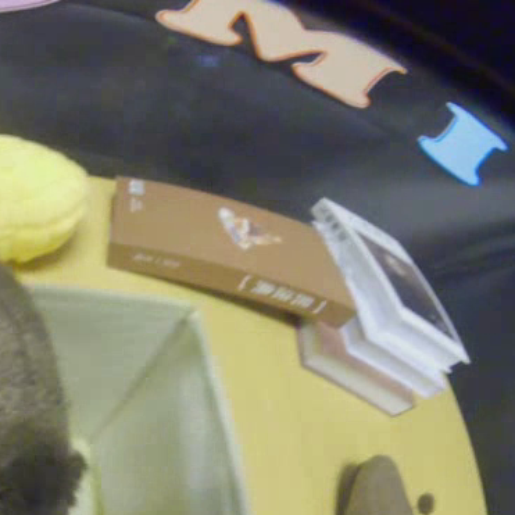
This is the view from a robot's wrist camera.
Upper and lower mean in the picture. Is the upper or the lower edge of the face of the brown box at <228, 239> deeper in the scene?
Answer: upper
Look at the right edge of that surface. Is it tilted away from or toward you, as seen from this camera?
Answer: away
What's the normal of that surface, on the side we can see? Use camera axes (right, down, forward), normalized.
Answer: [0.43, -0.73, -0.53]
